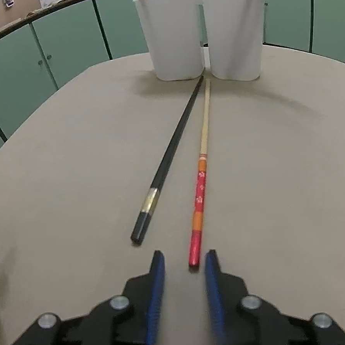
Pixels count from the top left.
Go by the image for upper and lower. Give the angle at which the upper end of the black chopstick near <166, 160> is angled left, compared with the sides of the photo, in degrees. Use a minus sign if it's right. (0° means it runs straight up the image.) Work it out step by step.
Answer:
Ends: upper <202, 77>; lower <134, 245>
Result: -22
